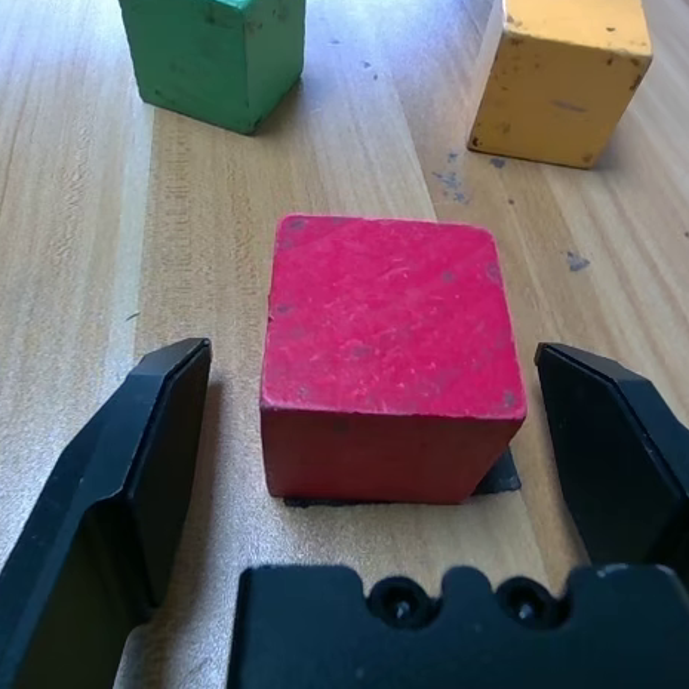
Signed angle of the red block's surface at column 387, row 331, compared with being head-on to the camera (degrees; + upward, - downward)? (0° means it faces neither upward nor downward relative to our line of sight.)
32
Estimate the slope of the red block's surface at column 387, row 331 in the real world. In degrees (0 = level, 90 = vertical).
3 deg
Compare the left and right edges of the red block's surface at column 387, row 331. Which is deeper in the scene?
Right
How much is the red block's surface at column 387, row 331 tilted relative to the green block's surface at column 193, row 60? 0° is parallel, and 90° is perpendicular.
86 deg
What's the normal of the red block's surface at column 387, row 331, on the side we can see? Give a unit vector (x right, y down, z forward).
(0.08, -0.50, -0.86)
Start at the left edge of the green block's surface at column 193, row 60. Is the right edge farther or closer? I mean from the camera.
Closer
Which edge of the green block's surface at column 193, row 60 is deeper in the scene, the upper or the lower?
Lower
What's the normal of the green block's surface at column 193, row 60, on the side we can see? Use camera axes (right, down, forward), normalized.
(-0.36, 0.75, -0.56)
